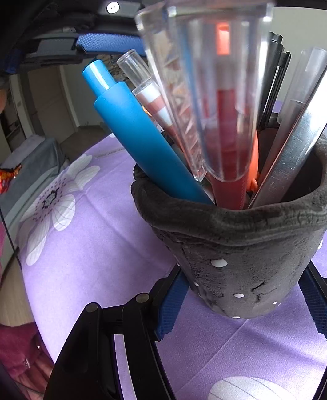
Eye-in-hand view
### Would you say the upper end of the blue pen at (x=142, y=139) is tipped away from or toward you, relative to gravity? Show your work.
Ends: upper (x=89, y=64); lower (x=203, y=212)
Axis, lower to upper (right, down, forward): [-0.64, -0.63, -0.44]
Up: [-0.33, -0.70, -0.63]
Result: away from me

